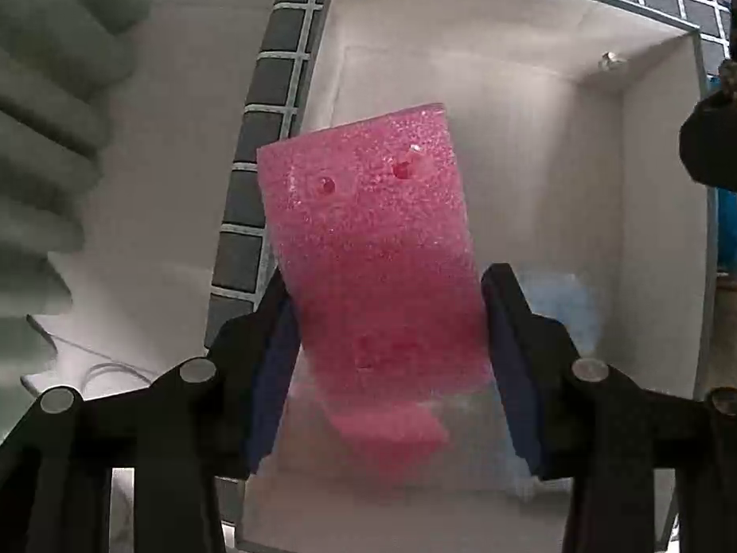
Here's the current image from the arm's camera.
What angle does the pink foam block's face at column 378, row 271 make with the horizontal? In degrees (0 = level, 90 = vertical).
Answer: 18 degrees
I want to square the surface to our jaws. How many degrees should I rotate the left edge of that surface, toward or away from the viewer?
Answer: turn it 5 degrees away from the viewer
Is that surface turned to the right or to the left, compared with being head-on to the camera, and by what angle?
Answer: 4 degrees right
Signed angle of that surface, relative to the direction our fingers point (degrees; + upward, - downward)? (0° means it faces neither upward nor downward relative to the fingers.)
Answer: 13
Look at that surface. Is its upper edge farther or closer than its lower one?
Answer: closer
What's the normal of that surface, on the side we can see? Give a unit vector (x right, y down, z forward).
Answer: x=0.05, y=0.29, z=-0.95
